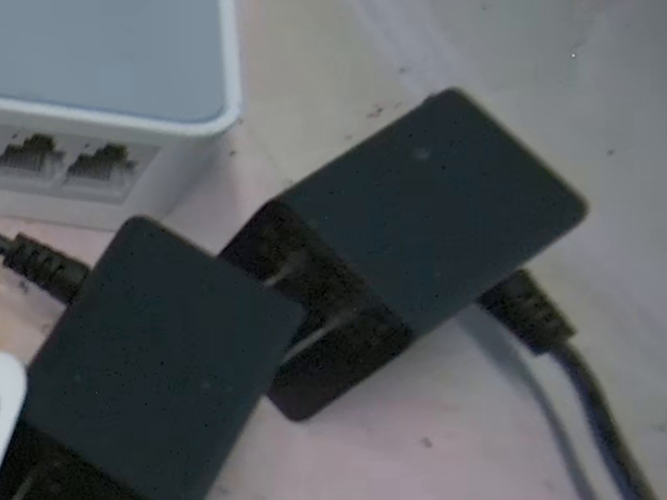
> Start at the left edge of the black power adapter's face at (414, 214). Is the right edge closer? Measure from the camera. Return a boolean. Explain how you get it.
Normal (right, down, forward): (0.59, -0.59, -0.56)
Result: false
